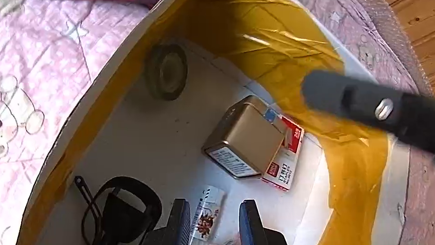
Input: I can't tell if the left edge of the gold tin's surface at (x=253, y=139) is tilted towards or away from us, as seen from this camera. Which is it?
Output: towards
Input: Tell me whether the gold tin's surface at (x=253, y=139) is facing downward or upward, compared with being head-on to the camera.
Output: up
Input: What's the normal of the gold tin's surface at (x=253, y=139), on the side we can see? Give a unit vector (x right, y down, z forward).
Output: x=0.41, y=-0.20, z=-0.89
